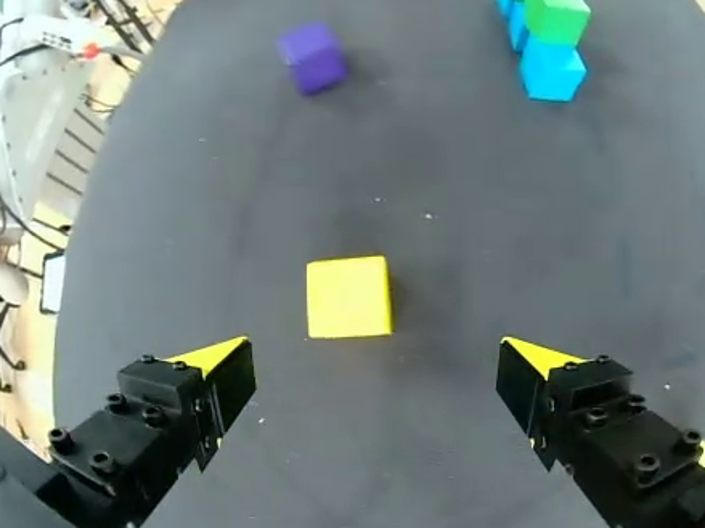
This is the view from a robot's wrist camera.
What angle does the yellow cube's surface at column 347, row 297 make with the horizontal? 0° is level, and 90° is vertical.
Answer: 1 degree
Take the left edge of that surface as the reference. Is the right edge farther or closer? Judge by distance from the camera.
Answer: closer
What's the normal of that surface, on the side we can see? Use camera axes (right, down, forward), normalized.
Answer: x=-0.16, y=-0.20, z=-0.97
